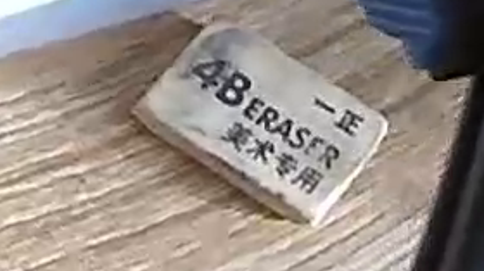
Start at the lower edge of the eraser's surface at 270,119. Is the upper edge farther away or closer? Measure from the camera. Farther away.
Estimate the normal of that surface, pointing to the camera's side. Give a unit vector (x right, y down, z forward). x=0.22, y=-0.20, z=-0.95
